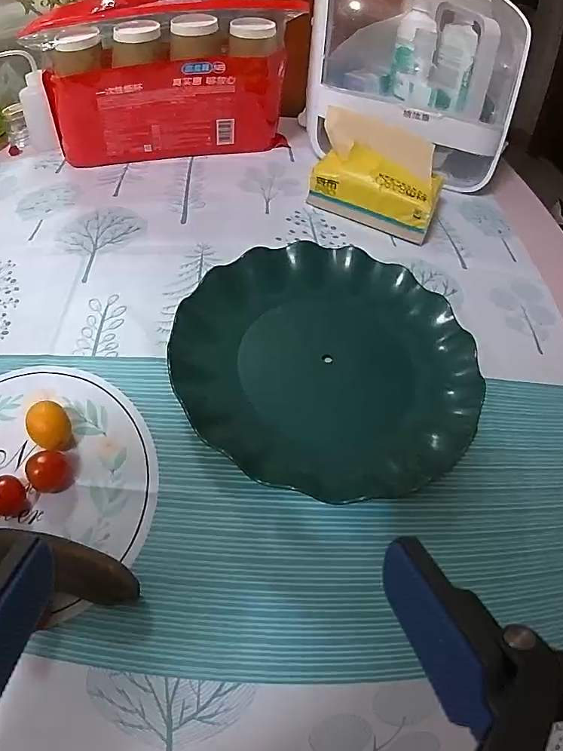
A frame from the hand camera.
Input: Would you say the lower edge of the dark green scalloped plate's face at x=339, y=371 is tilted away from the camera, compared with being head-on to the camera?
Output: no
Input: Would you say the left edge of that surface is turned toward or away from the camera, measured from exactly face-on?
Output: toward the camera
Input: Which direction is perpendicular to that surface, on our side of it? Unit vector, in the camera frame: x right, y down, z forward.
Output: (0.08, -0.59, -0.80)
